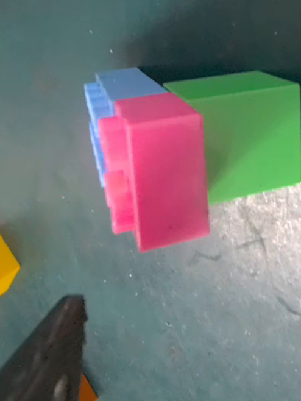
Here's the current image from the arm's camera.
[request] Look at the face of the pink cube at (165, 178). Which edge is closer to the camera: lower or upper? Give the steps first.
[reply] Normal (right, down, forward): [0.16, 0.44, -0.89]
Result: upper
